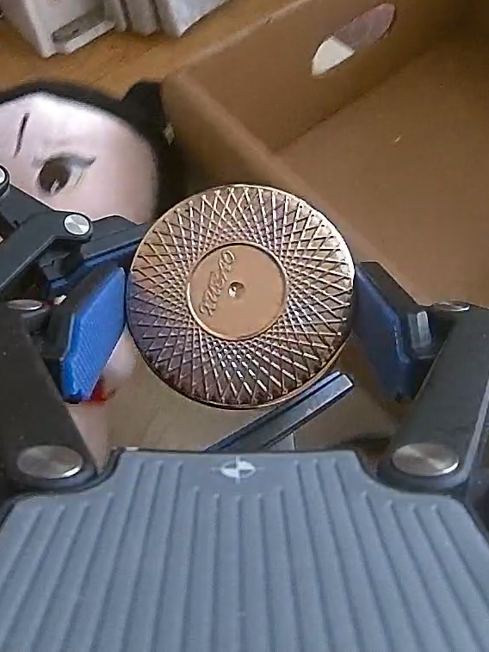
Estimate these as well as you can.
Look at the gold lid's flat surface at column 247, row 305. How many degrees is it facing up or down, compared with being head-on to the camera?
Up by 8 deg
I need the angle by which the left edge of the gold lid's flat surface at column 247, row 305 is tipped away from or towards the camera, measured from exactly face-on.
Away by 7 deg
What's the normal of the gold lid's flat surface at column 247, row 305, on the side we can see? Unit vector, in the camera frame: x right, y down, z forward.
(-0.13, -0.11, -0.99)
